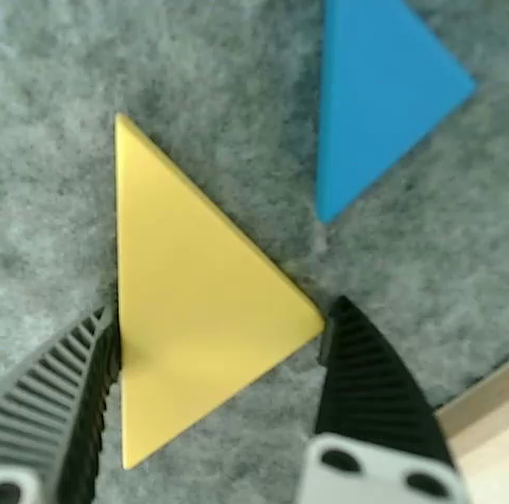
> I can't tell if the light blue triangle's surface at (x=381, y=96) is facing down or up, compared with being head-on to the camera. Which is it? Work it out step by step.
Normal (right, down, forward): x=0.17, y=0.46, z=-0.87
Result: Down
